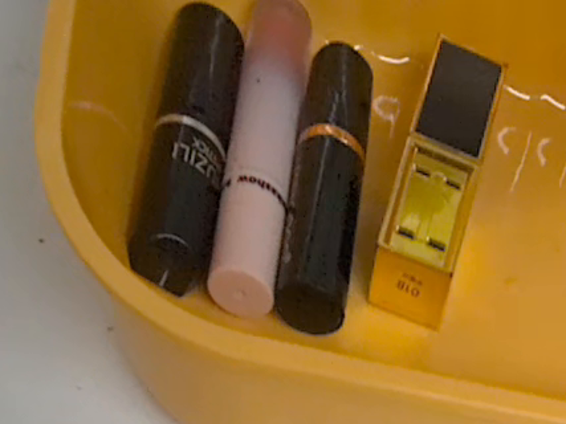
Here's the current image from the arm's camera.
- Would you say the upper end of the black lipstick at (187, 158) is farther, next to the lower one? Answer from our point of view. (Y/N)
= Y
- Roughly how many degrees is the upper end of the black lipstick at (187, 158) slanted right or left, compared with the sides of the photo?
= Right by 11°
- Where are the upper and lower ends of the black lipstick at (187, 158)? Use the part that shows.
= (216, 9) and (160, 291)
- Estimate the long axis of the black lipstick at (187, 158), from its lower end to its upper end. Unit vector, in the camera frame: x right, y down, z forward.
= (0.22, -0.80, 0.56)
